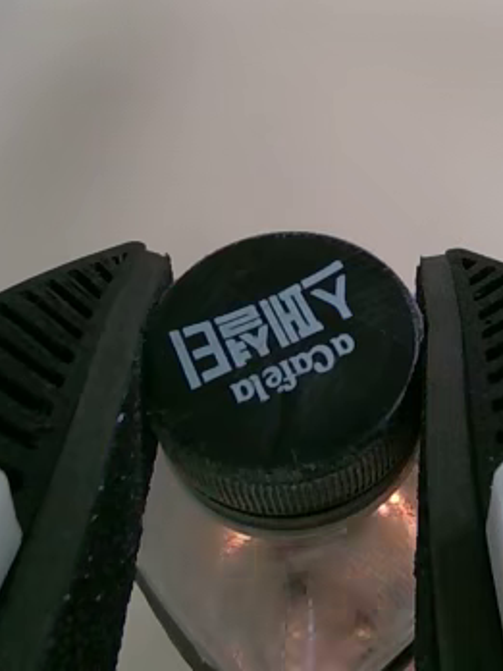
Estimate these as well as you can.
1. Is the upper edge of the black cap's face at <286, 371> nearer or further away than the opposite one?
further away
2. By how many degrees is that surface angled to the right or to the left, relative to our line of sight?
left by 7 degrees
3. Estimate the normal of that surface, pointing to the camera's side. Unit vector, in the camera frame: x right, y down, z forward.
(-0.15, -0.48, -0.87)
